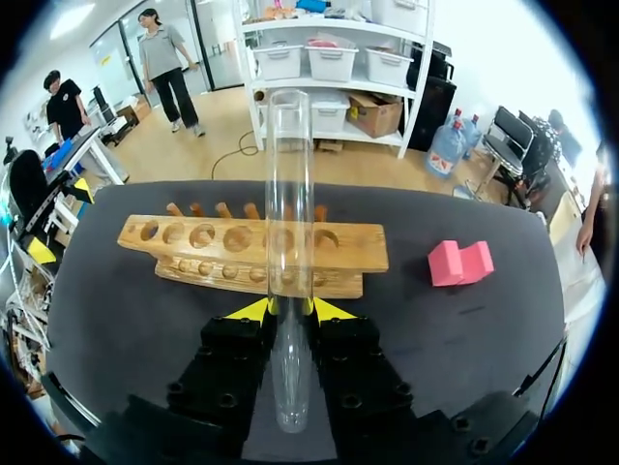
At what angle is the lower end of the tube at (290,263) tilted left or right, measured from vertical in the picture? 0 deg.
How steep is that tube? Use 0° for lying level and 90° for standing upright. 28 deg.
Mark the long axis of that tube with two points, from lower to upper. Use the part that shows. (293,432) and (291,89)
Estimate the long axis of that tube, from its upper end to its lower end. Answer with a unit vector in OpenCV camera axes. x=0.01, y=1.00, z=-0.06
